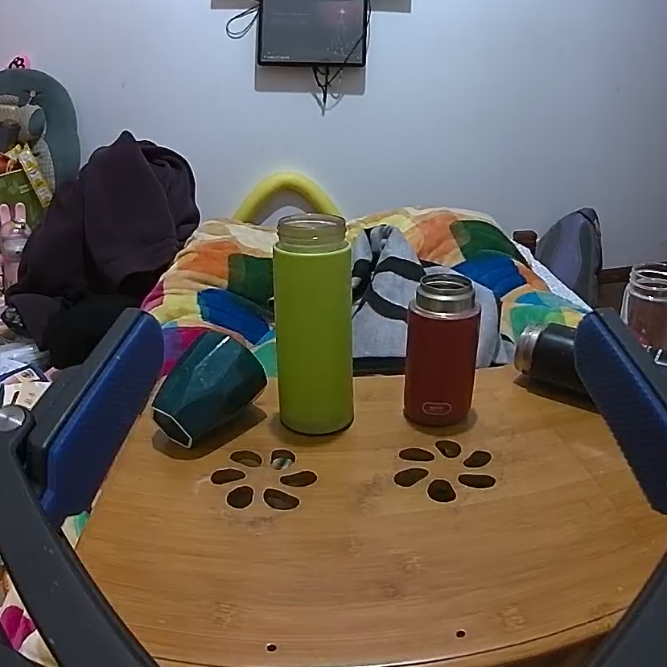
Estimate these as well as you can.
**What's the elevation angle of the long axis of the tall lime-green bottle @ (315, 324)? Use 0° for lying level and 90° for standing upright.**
87 deg

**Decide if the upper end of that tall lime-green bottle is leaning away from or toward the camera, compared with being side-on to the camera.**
Toward

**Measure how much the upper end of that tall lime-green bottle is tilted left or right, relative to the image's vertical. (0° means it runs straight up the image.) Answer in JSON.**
{"direction": "left", "degrees": 3}

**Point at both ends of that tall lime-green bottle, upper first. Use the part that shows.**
(310, 212) and (321, 435)

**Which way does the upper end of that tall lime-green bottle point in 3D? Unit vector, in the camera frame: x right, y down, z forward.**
x=-0.03, y=-0.91, z=-0.41

